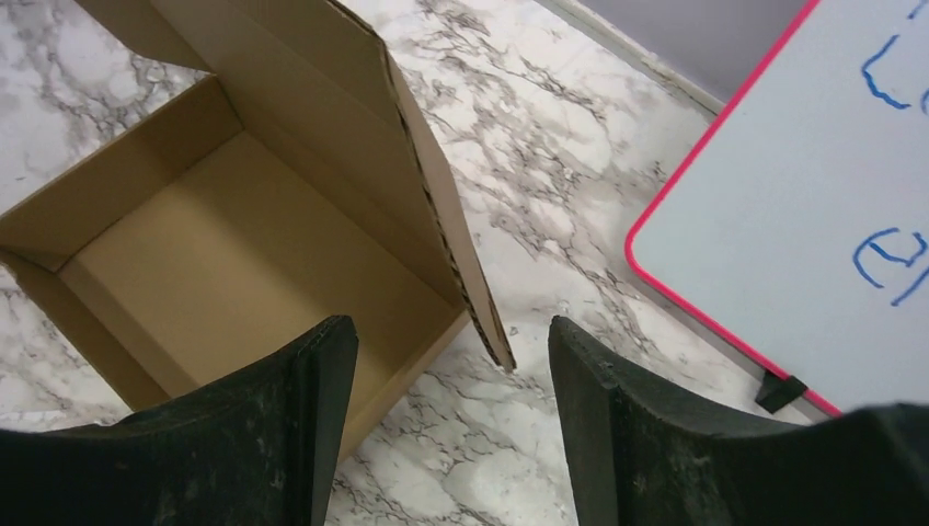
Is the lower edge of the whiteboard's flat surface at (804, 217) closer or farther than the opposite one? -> Farther
